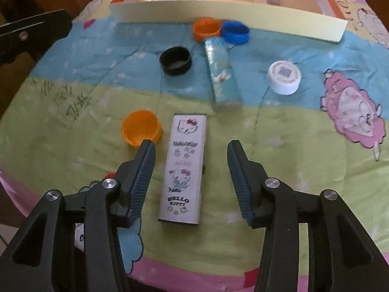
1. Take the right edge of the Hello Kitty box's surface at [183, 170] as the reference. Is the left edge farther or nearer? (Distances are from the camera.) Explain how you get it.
Normal (right, down, forward): x=-0.14, y=-0.36, z=-0.92
Result: farther
